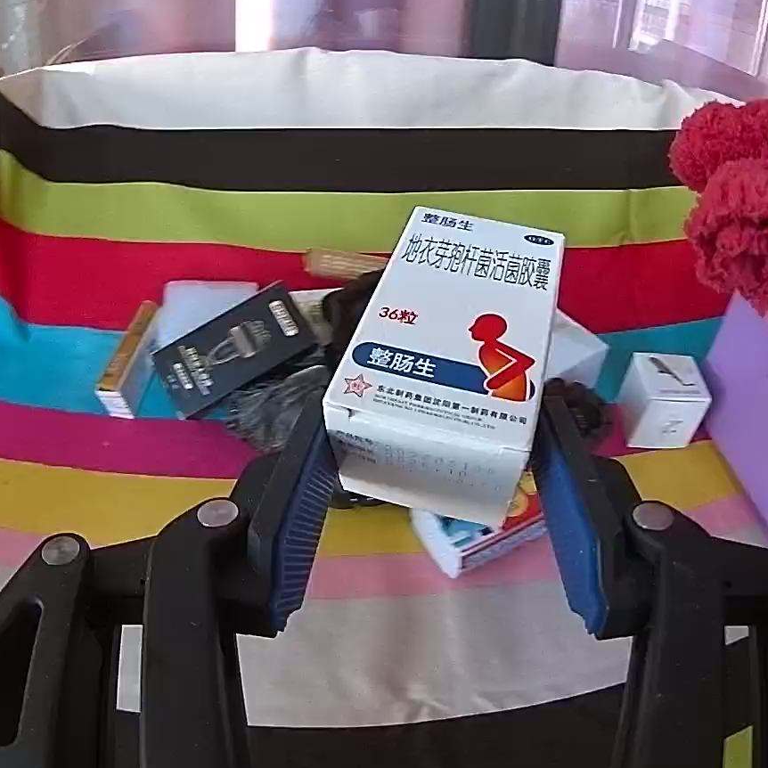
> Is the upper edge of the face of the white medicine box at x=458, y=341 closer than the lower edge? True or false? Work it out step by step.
Normal (right, down, forward): (-0.01, -0.56, -0.83)
Result: false
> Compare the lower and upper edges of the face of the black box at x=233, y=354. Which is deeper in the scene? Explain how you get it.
Normal (right, down, forward): (0.12, -0.11, -0.99)
Result: the upper edge
